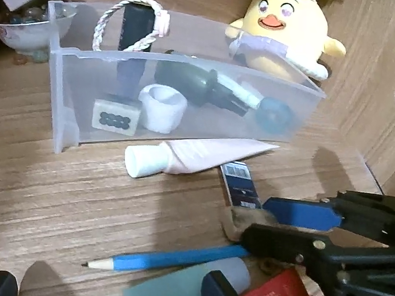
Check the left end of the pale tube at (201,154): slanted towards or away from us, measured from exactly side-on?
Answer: towards us
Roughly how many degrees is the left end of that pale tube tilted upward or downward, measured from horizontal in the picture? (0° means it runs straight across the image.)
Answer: downward by 8°
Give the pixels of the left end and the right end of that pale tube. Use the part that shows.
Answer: (125,166) and (277,144)
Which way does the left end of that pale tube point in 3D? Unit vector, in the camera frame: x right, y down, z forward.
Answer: (-0.76, 0.10, -0.65)
